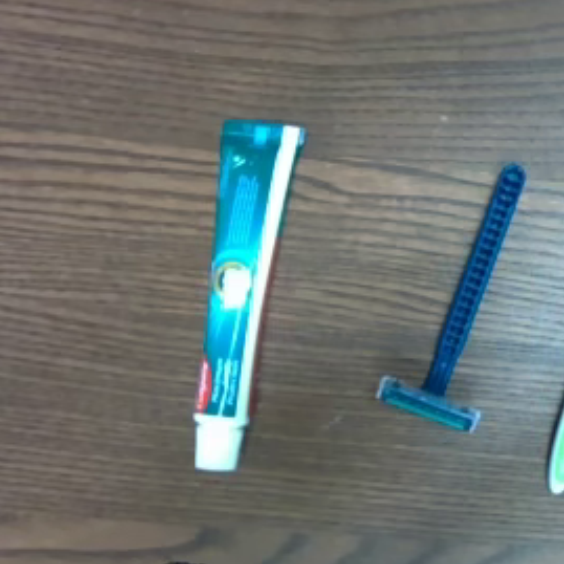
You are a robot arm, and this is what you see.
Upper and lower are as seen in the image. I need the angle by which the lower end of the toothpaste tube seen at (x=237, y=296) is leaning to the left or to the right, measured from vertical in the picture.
8° left
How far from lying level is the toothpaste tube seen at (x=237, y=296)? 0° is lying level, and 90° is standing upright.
6°
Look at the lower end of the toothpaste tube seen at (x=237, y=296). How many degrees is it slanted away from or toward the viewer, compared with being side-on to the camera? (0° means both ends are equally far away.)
8° toward
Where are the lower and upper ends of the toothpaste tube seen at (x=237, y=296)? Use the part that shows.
(x=214, y=470) and (x=262, y=118)
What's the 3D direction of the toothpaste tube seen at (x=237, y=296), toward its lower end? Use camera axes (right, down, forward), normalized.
(-0.14, 0.98, -0.15)
